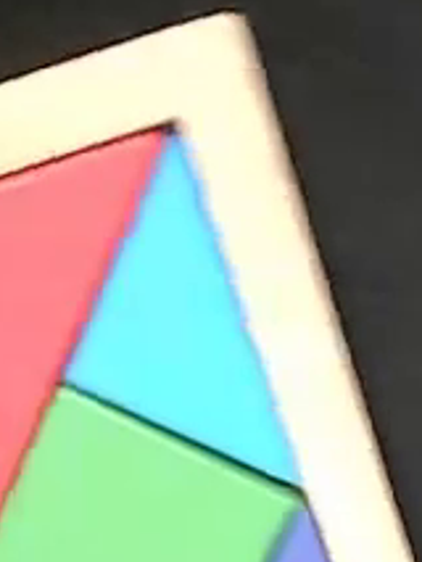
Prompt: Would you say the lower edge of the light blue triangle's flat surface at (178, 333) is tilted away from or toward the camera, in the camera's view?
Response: Away.

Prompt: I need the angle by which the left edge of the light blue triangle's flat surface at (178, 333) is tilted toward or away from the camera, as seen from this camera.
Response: 5° away.

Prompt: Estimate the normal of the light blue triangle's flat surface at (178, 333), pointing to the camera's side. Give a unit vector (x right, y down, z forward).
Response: [-0.06, 0.13, -0.99]

